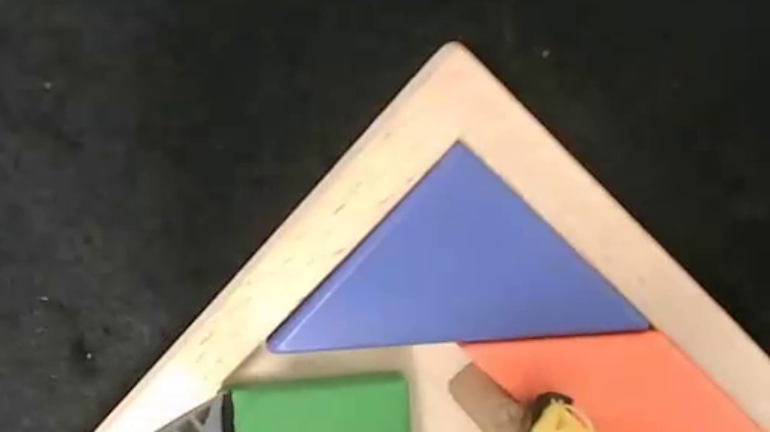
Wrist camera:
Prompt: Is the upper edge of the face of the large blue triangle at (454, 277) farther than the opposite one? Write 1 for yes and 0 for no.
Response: 0

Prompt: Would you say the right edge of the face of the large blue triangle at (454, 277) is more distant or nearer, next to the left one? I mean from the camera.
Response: more distant

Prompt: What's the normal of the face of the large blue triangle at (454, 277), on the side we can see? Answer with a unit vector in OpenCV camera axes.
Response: x=0.15, y=0.29, z=-0.94

